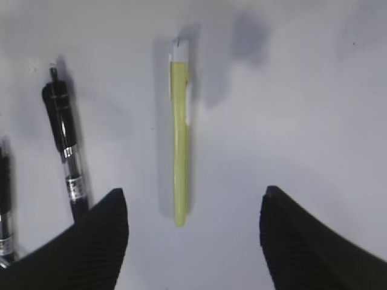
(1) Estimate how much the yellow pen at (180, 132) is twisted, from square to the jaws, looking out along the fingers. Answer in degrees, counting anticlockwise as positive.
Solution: 0
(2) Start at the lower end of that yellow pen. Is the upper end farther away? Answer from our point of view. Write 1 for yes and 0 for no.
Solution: 0
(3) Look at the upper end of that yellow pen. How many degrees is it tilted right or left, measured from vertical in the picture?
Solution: 1° left
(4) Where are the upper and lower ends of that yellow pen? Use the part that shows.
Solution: (179, 38) and (181, 226)
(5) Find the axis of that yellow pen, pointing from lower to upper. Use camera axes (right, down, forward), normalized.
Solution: (0.01, -0.92, -0.40)
